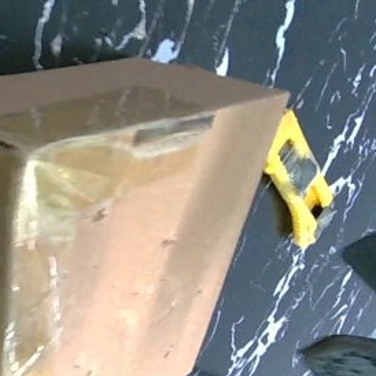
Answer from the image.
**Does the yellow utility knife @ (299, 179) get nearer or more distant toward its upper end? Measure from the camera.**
nearer

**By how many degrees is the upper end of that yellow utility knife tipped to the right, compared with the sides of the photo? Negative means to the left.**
-20

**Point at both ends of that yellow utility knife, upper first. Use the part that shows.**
(276, 114) and (322, 242)

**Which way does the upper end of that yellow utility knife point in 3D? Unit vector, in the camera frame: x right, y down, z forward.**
(-0.32, -0.46, -0.83)

